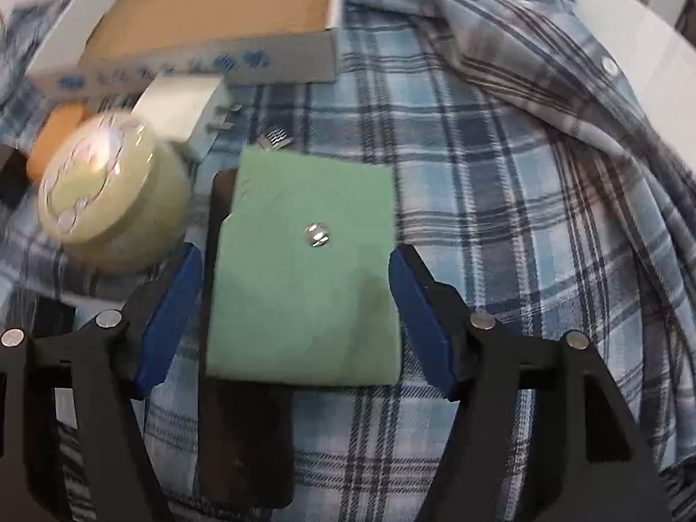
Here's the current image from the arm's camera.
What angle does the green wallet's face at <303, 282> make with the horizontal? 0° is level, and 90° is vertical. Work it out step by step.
Normal (right, down, forward): x=0.20, y=-0.27, z=-0.94
Up: x=-0.03, y=-0.28, z=-0.96
Result: 13 degrees
